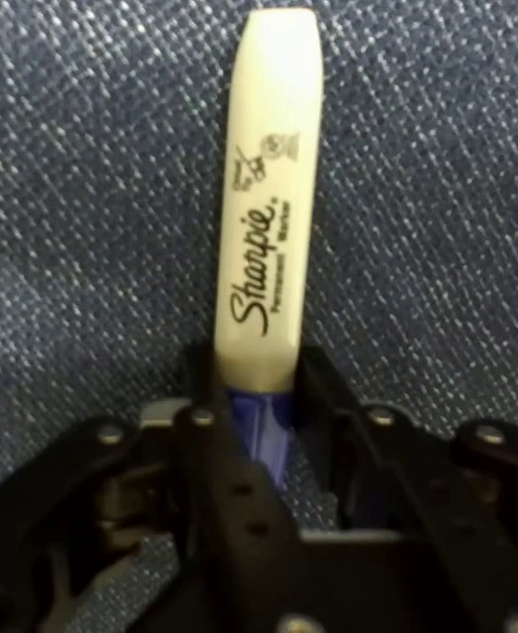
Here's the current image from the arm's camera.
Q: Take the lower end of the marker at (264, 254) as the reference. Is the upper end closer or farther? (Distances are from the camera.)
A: Closer.
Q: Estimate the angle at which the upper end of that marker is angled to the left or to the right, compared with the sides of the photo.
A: To the right by 3°.
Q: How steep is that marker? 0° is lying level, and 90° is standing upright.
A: 4°.
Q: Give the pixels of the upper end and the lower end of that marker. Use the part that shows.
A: (278, 8) and (251, 481)
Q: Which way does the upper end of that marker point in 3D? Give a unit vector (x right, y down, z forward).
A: (0.05, -0.95, -0.31)
